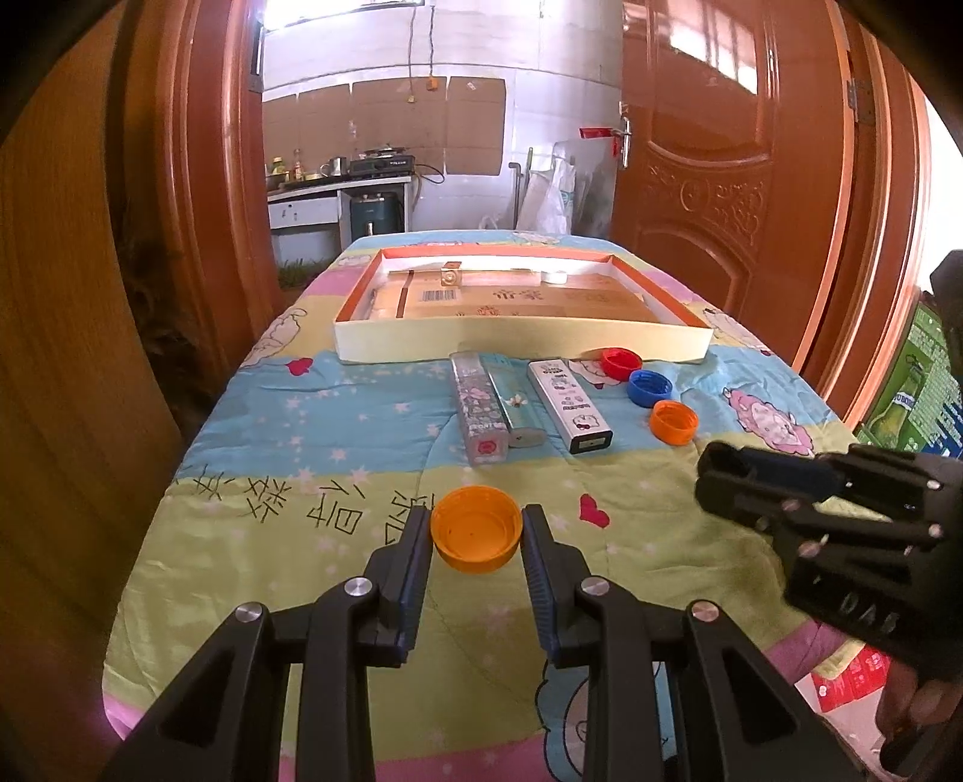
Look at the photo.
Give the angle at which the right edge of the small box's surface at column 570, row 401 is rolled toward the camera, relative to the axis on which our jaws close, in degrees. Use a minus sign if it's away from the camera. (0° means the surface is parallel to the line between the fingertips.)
2
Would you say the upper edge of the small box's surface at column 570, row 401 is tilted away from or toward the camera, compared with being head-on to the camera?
Away
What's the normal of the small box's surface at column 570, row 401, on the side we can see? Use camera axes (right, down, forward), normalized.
(-0.02, -0.81, -0.58)
